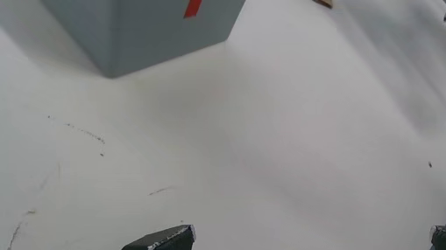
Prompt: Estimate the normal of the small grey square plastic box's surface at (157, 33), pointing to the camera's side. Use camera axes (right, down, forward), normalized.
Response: [0.62, 0.72, -0.31]

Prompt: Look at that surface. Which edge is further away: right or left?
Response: right

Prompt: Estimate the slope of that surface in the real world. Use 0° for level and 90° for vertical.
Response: 87°

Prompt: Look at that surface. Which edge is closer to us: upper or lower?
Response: upper

